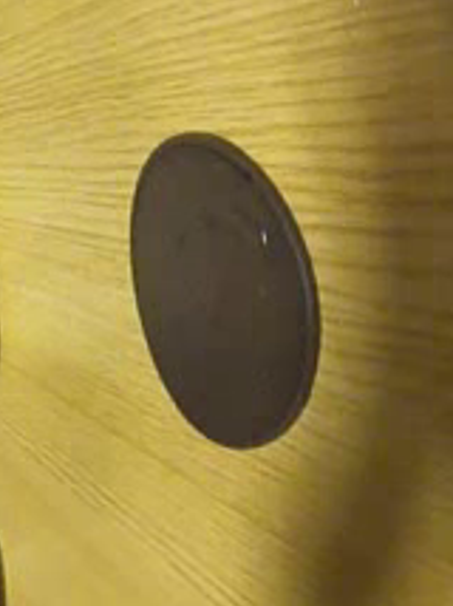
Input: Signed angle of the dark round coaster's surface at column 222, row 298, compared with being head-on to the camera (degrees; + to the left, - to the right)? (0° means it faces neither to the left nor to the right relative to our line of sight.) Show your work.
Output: Normal (right, down, forward): [-0.84, 0.20, -0.51]
Result: 59
